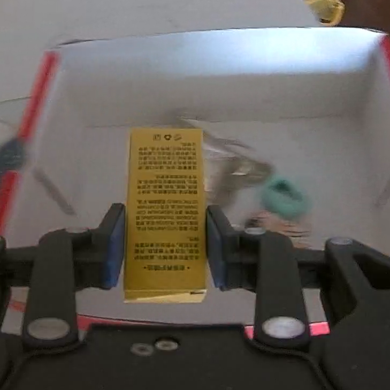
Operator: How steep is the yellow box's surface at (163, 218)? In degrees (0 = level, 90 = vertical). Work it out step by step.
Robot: Normal (right, down, forward): x=0.04, y=-0.36, z=-0.93
Up: x=-0.09, y=-0.46, z=-0.88
Result: 10°
